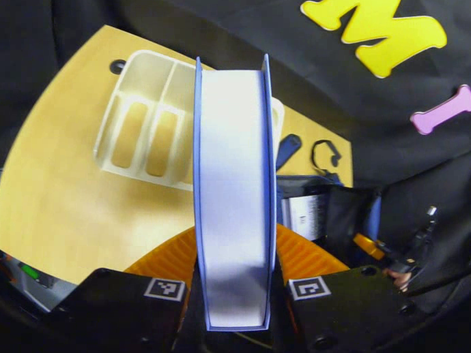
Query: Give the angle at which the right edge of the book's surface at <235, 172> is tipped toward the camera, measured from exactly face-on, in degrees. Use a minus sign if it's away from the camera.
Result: -2
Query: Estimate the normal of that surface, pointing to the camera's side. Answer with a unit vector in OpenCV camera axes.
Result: (0.04, 0.02, -1.00)
